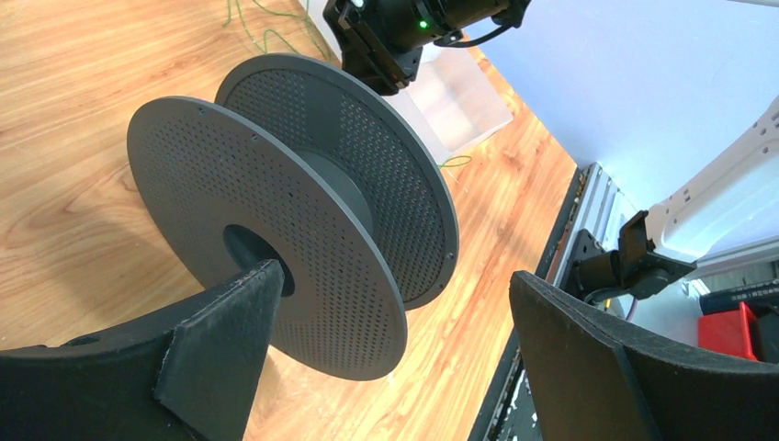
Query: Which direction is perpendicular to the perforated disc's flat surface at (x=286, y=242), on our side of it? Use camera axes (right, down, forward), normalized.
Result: x=-0.48, y=0.55, z=-0.68
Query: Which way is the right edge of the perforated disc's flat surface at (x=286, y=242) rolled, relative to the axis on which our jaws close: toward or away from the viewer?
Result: Toward.
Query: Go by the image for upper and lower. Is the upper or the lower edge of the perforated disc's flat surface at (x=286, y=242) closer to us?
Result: Upper.
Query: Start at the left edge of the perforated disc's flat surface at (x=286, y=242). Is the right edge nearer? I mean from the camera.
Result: Yes.
